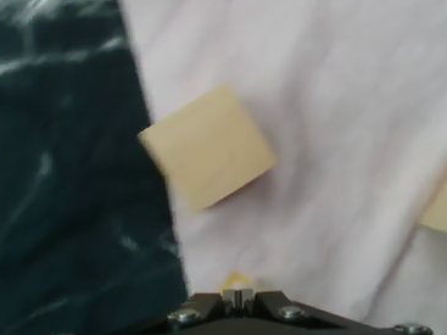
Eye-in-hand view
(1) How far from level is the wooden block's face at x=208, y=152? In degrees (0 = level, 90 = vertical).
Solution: 1°.
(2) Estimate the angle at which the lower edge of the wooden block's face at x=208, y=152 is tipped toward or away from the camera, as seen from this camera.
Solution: Toward by 2°.
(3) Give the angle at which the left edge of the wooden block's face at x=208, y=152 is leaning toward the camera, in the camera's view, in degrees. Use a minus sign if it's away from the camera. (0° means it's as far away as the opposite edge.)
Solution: -1
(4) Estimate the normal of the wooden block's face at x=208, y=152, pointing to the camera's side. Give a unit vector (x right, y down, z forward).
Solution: x=0.00, y=-0.01, z=-1.00
